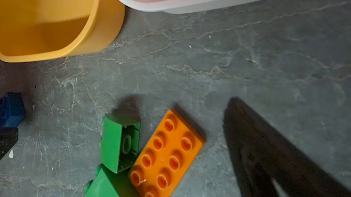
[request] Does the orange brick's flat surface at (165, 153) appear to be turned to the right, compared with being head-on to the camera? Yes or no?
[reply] no
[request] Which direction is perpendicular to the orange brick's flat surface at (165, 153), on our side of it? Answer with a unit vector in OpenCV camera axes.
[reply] x=-0.33, y=0.04, z=-0.94
